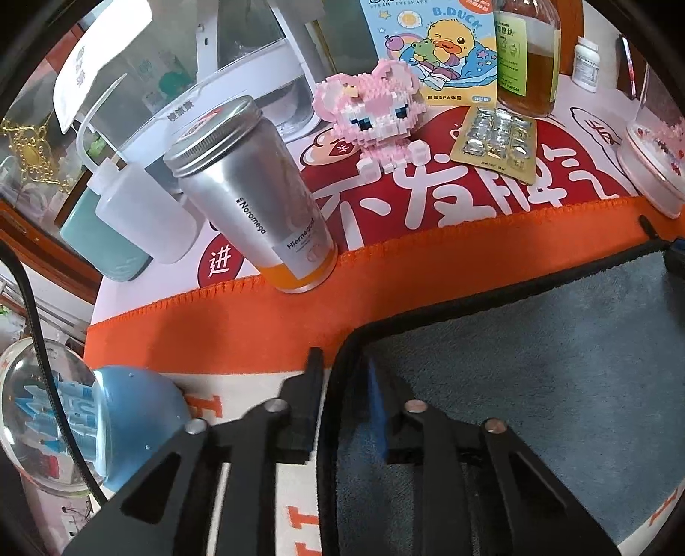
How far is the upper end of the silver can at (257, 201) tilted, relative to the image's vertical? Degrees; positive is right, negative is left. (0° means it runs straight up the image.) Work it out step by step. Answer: Ends: upper (198, 118); lower (318, 284)
Result: -36
